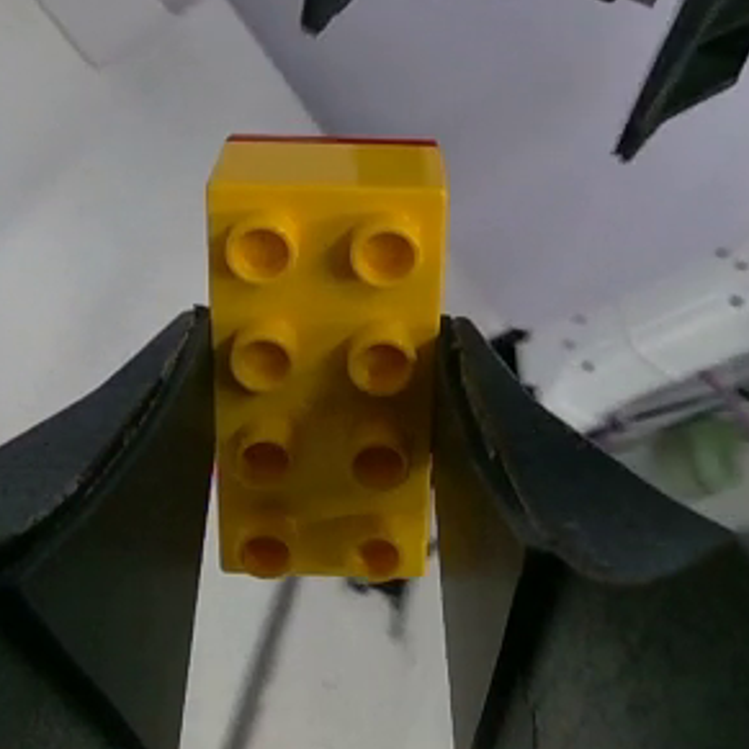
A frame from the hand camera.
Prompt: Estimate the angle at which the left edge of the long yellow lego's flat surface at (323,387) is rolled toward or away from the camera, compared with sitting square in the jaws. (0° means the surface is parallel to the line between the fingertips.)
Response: 0 degrees

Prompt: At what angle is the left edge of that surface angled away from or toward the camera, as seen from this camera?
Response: 3 degrees away from the camera

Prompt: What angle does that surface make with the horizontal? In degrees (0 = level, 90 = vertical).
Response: 76 degrees

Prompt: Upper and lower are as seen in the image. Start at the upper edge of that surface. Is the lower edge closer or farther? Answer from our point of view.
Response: farther

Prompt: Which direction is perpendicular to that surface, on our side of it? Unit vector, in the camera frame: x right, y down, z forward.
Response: x=0.00, y=0.48, z=-0.88

